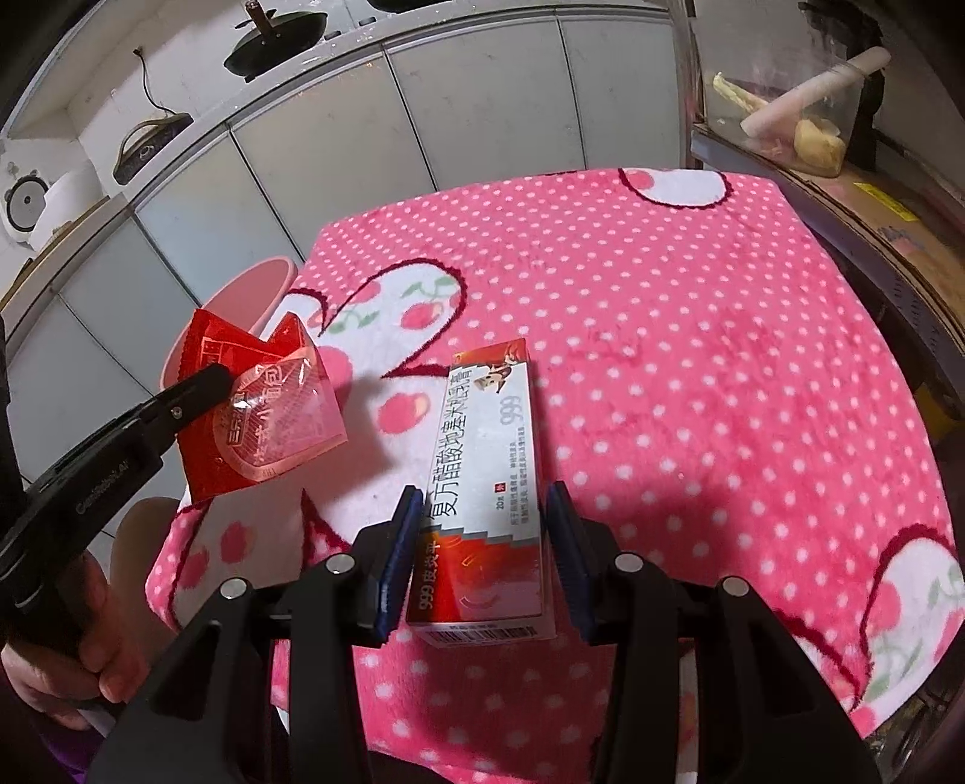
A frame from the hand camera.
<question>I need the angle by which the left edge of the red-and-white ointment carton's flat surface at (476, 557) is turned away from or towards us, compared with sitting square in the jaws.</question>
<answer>16 deg away</answer>
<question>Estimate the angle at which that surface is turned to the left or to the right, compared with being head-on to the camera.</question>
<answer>18 deg left</answer>
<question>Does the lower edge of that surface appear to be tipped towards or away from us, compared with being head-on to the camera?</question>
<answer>towards</answer>
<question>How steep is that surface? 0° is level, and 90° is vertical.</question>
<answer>12 deg</answer>
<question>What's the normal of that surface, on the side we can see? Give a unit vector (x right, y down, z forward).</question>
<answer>[-0.27, -0.73, -0.63]</answer>
